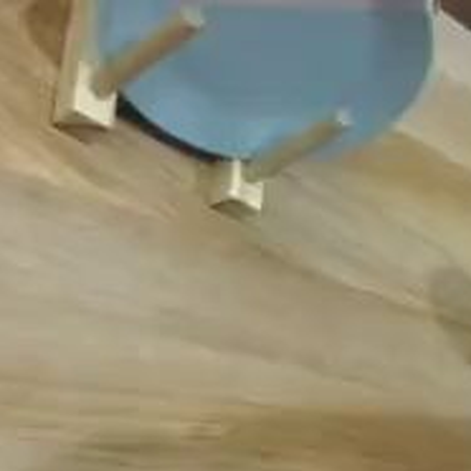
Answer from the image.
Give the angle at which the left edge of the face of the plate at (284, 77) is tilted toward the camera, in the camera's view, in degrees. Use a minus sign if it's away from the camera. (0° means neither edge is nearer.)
1

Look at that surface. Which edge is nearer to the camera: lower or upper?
Upper.

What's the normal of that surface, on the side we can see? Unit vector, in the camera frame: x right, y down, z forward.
x=0.00, y=0.84, z=-0.53

